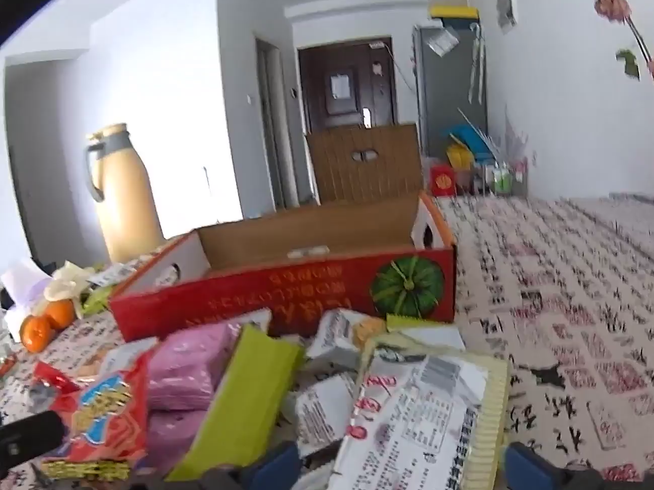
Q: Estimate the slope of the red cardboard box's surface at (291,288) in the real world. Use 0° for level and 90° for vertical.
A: 87 degrees
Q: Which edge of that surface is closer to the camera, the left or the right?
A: the right edge
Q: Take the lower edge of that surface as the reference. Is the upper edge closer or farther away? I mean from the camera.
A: closer
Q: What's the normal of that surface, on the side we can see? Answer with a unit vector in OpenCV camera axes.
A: (-0.11, 0.36, -0.93)
